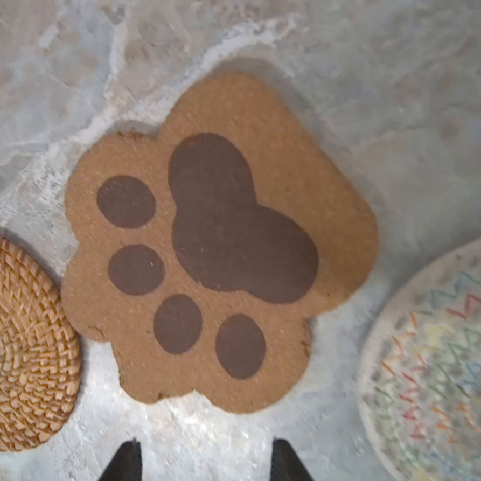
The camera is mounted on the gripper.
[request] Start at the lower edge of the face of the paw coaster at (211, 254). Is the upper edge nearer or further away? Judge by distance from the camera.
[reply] nearer
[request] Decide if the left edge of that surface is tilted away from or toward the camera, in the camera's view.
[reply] away
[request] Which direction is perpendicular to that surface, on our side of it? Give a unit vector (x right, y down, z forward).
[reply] x=-0.14, y=0.16, z=-0.98
